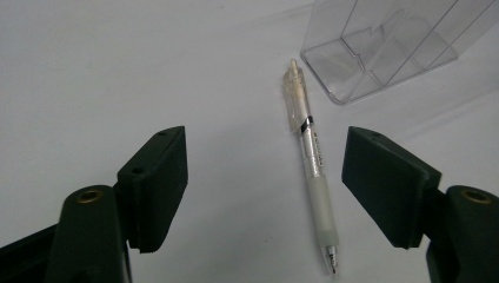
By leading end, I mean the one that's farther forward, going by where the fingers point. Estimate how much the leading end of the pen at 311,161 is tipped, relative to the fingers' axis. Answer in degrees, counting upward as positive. 48
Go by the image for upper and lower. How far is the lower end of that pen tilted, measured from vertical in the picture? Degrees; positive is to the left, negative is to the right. -12
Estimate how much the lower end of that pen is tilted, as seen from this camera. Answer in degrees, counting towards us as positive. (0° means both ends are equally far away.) 21
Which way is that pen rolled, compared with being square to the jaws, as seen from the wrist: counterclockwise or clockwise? CCW
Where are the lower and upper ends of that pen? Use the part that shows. 335,273 and 289,60
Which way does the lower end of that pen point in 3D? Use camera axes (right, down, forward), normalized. x=0.11, y=0.91, z=-0.41
